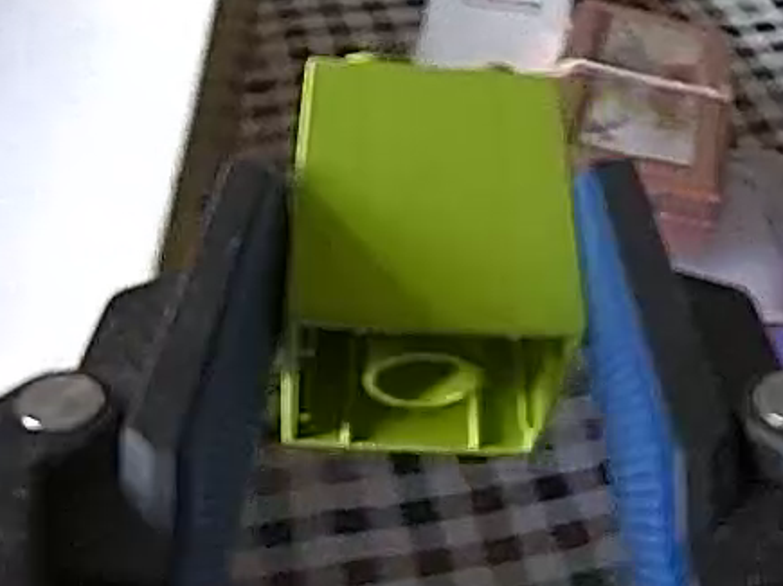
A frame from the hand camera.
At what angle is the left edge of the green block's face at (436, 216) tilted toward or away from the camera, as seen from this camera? 6° toward the camera
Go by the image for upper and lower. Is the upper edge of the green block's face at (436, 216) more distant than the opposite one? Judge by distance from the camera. yes
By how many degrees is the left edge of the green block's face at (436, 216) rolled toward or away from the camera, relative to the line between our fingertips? 4° toward the camera
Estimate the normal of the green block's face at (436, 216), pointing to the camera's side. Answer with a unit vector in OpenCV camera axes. (0.05, -0.47, -0.88)
